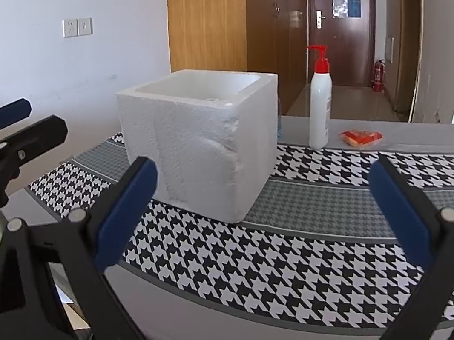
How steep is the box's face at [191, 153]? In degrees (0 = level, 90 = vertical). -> 89°
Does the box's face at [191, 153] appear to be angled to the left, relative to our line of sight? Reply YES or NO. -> YES
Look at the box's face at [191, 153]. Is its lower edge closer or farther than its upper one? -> farther
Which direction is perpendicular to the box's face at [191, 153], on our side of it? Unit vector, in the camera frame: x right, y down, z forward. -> (-0.42, 0.50, -0.75)
